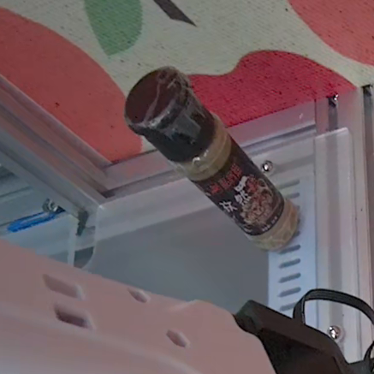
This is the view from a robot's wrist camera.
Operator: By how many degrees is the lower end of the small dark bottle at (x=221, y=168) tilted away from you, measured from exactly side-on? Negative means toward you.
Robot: 33
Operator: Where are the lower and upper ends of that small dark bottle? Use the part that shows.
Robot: (x=289, y=242) and (x=139, y=80)
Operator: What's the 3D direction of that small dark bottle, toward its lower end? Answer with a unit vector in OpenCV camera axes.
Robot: x=0.63, y=0.58, z=0.52
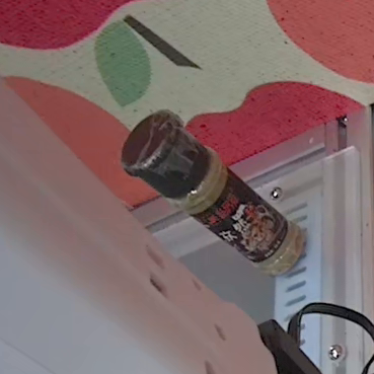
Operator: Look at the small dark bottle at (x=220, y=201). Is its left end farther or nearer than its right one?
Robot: Nearer.
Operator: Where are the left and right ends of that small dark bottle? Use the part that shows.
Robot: (x=132, y=129) and (x=296, y=262)
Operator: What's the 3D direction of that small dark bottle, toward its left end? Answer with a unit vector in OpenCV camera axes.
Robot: x=-0.71, y=-0.56, z=-0.43
